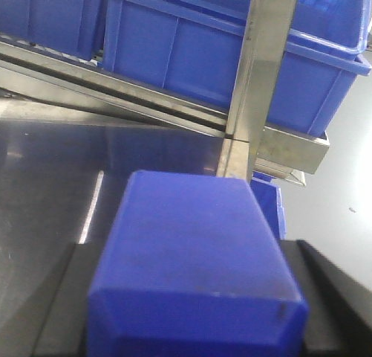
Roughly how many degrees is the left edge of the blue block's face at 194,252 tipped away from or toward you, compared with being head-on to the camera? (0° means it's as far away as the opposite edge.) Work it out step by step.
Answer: Normal (right, down, forward): (0.04, -0.91, -0.42)
Result: 5° toward me.
